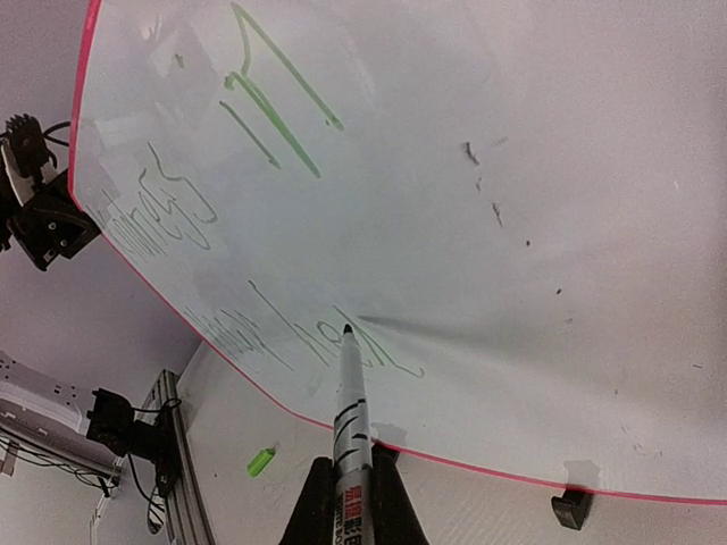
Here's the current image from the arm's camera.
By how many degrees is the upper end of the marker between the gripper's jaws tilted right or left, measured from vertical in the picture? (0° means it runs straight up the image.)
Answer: Left by 1°
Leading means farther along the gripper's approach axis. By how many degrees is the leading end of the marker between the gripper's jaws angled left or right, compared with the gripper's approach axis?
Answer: Left by 1°
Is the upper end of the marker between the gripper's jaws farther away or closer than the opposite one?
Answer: Farther away
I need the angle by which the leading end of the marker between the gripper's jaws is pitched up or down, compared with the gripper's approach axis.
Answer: Down by 4°
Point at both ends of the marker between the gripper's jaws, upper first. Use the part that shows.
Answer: (351,325) and (354,544)
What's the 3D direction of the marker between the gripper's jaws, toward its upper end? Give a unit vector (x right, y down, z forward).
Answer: [-0.03, -0.38, 0.92]
